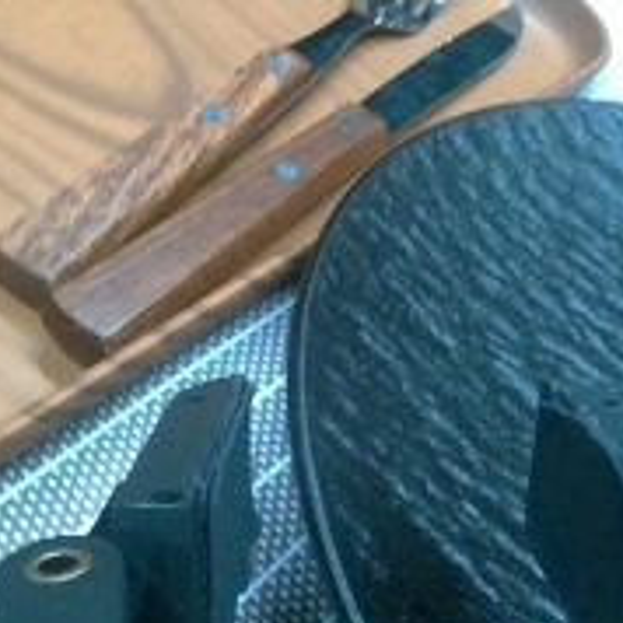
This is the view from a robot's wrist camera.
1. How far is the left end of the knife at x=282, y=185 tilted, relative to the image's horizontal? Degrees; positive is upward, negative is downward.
-35
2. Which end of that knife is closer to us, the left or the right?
The left end.
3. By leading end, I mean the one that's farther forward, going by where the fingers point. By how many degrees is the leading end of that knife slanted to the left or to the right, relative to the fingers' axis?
35° to the right.
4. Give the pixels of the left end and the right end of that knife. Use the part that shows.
x=60, y=341 and x=522, y=18
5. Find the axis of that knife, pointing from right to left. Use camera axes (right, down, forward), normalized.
x=-0.54, y=0.50, z=-0.68
